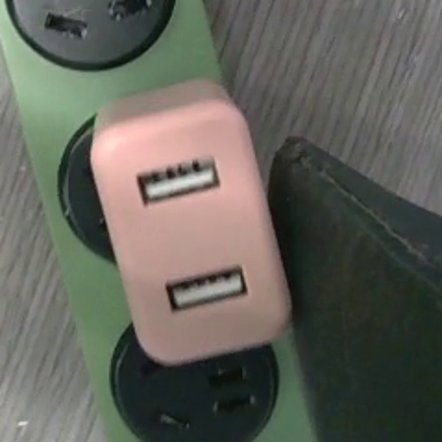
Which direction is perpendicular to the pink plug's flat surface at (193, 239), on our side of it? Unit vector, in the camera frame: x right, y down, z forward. x=0.09, y=0.26, z=-0.96
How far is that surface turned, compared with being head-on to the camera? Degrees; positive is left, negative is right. -3
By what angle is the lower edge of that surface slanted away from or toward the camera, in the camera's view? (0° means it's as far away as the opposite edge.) 16° away
